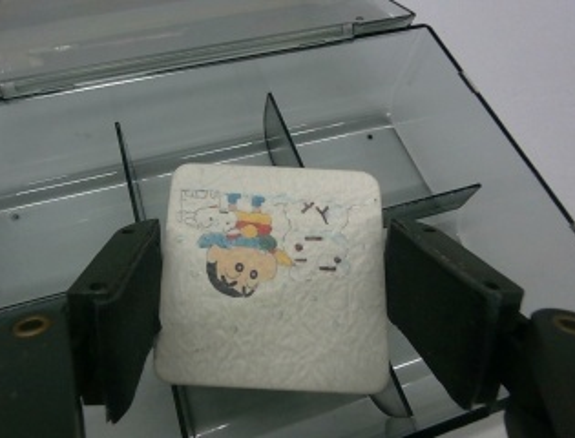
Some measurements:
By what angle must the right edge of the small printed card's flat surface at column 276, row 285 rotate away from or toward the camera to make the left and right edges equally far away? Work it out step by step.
Normal (right, down, forward): x=0.11, y=-0.23, z=-0.97
Result: turn it 5 degrees toward the camera
